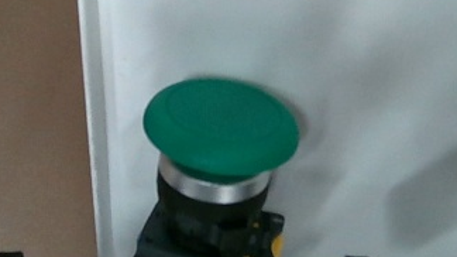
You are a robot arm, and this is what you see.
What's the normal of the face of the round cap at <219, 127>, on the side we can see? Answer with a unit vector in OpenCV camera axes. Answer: (0.13, -0.63, -0.76)
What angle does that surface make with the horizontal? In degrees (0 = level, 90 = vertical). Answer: 68°
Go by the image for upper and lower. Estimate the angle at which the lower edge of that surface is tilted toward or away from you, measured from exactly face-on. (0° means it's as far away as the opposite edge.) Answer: Toward me by 40°
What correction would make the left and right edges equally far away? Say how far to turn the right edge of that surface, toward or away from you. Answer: Turn it toward me by 9°
